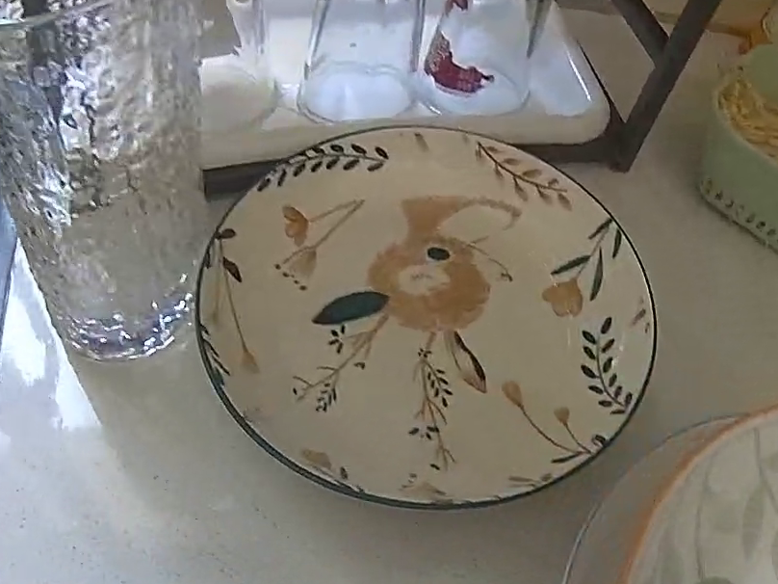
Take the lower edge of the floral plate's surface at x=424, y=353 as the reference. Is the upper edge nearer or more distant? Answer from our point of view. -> more distant
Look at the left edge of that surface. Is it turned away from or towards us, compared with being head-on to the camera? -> towards
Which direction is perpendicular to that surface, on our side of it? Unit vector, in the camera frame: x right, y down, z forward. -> (0.08, -0.59, -0.80)
